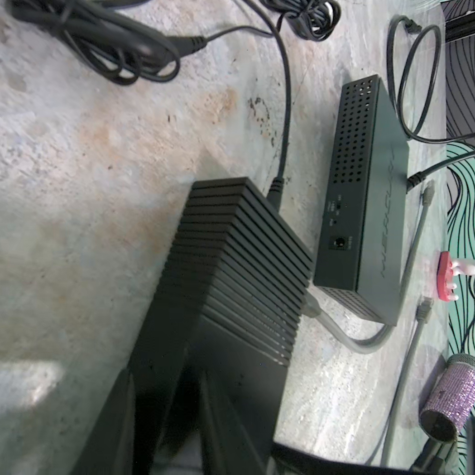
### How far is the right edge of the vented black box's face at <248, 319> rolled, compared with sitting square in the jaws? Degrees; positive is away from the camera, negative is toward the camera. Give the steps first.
Normal (right, down, forward): x=0.81, y=0.03, z=-0.59
Line between the fingertips: x=0.97, y=-0.01, z=0.25
Result: 39

